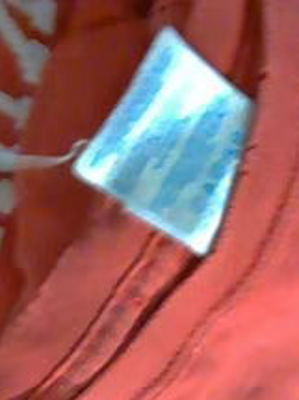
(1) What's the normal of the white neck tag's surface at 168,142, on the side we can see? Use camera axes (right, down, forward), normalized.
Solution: x=0.33, y=-0.04, z=-0.94
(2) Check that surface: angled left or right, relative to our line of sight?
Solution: right
